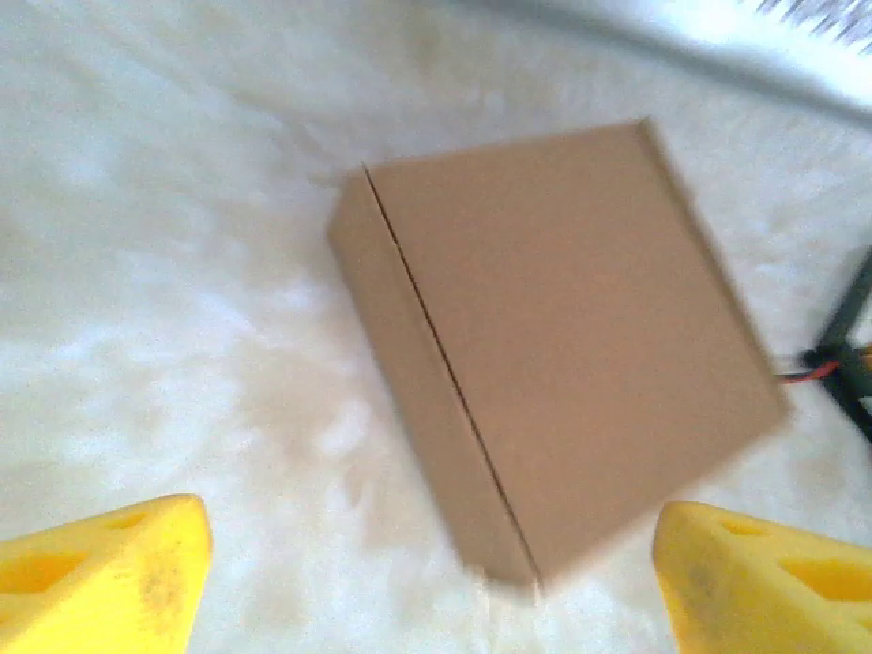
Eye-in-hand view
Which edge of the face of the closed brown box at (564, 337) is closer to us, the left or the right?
left
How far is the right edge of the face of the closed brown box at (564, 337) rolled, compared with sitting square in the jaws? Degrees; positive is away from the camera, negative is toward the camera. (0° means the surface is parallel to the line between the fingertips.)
22
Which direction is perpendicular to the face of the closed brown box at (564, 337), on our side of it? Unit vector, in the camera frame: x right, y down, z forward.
(0.38, -0.24, -0.89)
